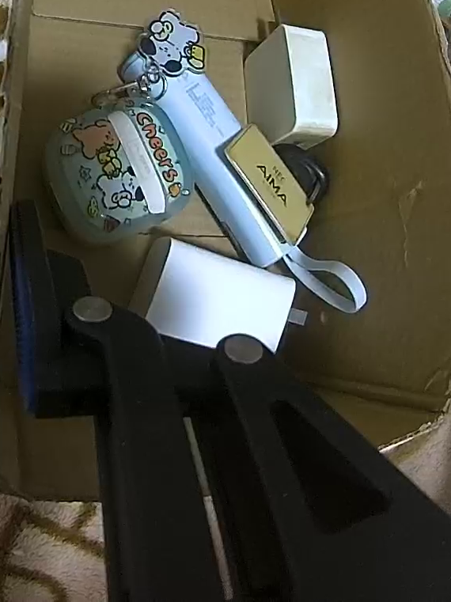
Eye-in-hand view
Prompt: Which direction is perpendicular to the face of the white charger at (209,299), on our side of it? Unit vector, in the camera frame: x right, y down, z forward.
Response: x=0.40, y=0.07, z=-0.91

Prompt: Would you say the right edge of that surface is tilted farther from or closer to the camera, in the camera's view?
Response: farther from the camera

